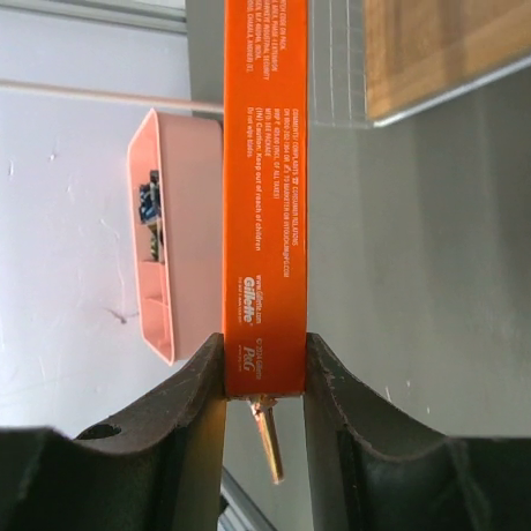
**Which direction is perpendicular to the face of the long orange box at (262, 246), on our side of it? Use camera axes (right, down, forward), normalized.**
x=0.04, y=-0.02, z=-1.00

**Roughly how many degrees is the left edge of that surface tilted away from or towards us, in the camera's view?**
Towards us by 2 degrees.

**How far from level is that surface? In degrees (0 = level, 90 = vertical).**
68 degrees.

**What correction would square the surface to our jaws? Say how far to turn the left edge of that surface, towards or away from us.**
Turn it away from us by 3 degrees.

